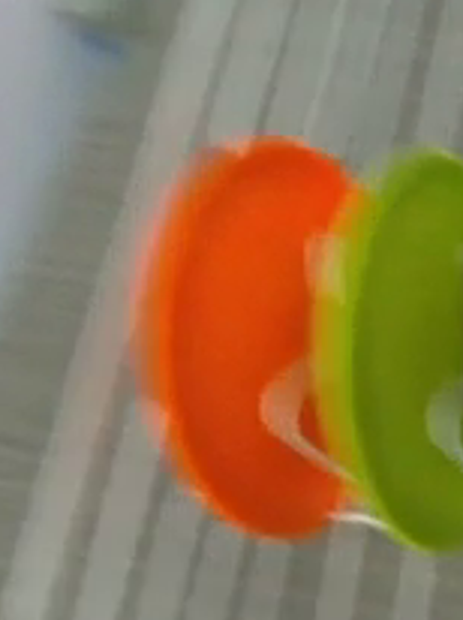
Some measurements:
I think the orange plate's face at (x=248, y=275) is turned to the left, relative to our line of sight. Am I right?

No

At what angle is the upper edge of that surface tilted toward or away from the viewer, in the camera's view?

8 deg away from the viewer

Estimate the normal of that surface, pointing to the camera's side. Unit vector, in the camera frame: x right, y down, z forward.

[0.70, -0.08, -0.71]

